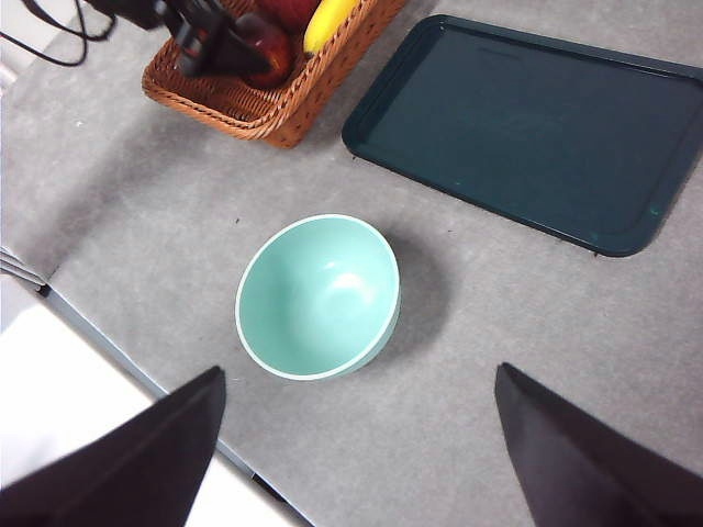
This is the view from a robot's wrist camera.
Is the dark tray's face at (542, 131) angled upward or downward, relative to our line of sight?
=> upward
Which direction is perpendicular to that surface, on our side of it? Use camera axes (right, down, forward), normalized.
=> [-0.34, -0.41, -0.85]
